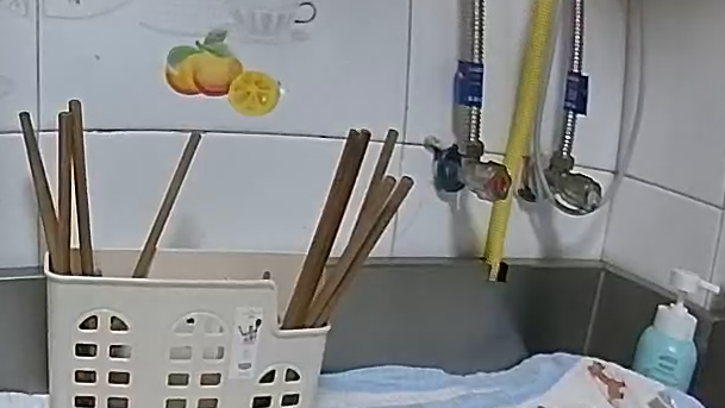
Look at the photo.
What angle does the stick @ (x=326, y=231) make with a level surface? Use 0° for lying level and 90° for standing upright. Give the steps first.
Ends: upper (x=360, y=131); lower (x=288, y=330)
Axis, lower to upper (right, down, forward): x=0.35, y=-0.89, z=-0.30
Up: x=0.13, y=-0.98, z=-0.17
Result: 74°

